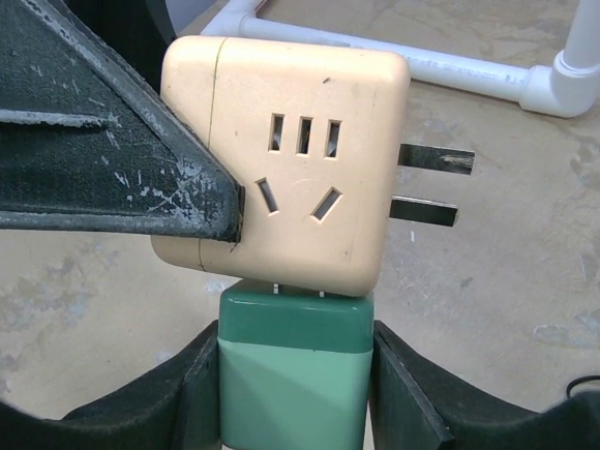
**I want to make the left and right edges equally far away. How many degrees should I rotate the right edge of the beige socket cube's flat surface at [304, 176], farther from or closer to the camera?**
turn it 7 degrees farther from the camera

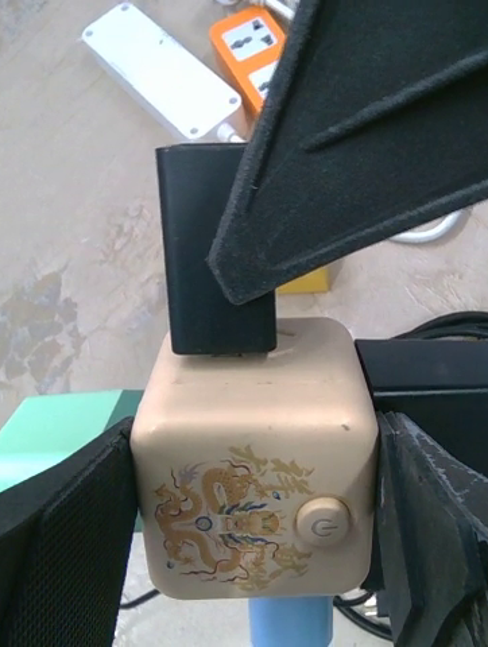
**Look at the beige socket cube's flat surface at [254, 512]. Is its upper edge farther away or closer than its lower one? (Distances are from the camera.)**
closer

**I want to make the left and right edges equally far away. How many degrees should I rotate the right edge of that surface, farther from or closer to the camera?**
turn it 1 degree closer to the camera

